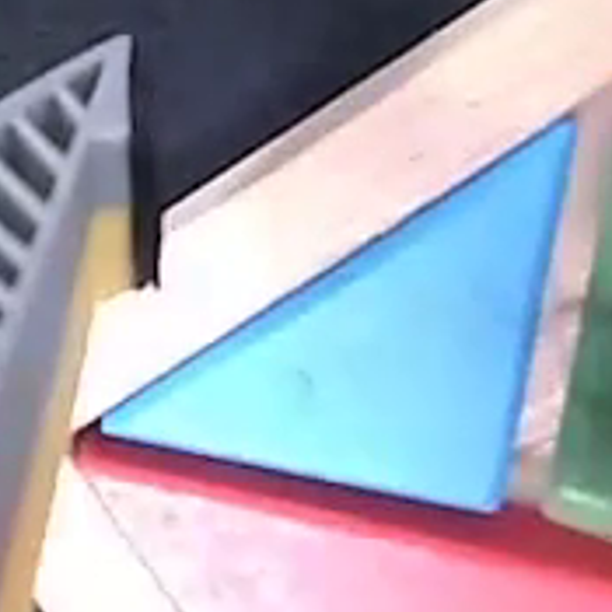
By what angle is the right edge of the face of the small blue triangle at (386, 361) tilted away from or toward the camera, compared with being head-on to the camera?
toward by 1 degree
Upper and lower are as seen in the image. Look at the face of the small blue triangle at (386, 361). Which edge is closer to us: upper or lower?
upper
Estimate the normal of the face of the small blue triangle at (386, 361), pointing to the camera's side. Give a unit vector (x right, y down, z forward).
(-0.06, 0.42, -0.90)
